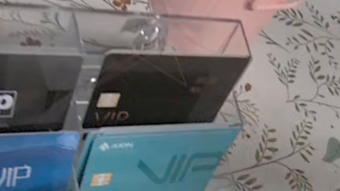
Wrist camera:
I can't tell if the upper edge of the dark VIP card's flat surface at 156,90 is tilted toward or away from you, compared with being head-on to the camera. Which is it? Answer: toward
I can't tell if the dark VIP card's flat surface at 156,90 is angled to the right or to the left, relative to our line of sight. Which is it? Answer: right
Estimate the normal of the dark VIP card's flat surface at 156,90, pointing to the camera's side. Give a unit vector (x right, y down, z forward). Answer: [0.41, 0.67, -0.62]
